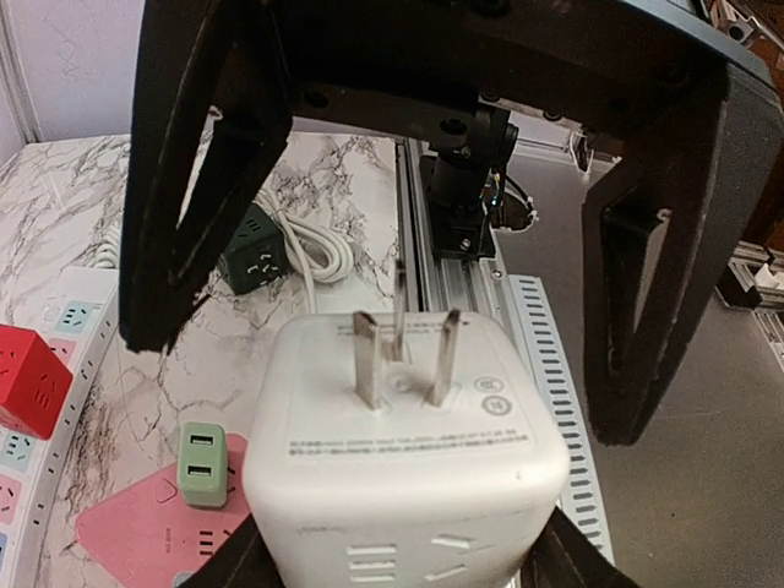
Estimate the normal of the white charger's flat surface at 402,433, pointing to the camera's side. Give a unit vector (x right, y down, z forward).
[0.01, -0.85, -0.52]
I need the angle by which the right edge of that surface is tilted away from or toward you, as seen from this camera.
2 degrees away
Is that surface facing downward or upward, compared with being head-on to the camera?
up
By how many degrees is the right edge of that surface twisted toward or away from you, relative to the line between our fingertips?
3 degrees away
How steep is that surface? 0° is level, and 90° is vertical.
18 degrees
